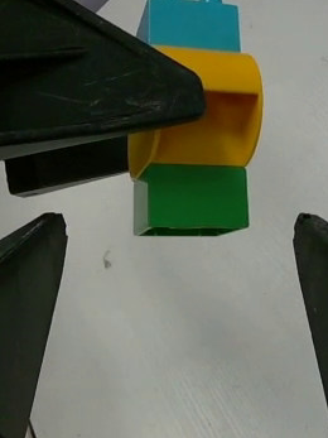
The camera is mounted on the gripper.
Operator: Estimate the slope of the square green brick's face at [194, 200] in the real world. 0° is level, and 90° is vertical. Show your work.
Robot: Normal (right, down, forward): [0.10, 0.04, -0.99]
Up: [-0.49, -0.27, -0.83]
Result: 40 degrees
